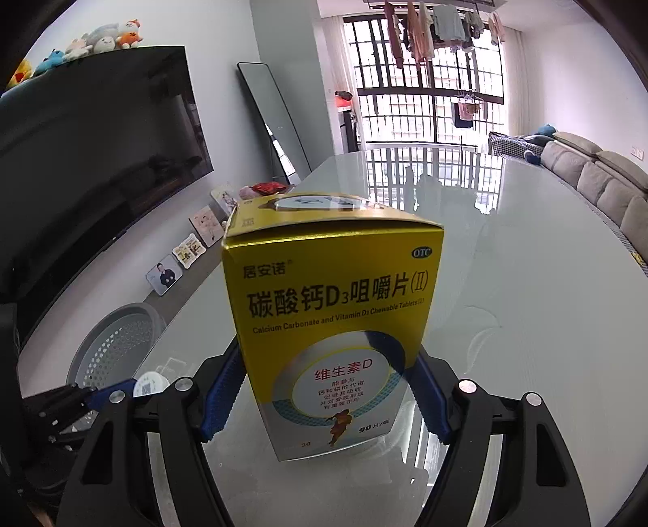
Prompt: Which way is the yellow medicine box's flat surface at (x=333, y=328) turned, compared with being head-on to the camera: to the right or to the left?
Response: to the right

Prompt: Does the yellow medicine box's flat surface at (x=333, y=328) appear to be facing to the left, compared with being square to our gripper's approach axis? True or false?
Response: false

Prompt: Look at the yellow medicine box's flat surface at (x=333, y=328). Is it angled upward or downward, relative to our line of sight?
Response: downward

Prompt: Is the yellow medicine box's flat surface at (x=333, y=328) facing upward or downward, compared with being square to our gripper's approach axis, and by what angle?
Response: downward by 11 degrees

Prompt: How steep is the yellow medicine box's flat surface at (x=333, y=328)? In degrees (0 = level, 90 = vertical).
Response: 80 degrees

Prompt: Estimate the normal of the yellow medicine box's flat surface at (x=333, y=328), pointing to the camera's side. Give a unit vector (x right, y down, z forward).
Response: (0.24, 0.38, -0.90)

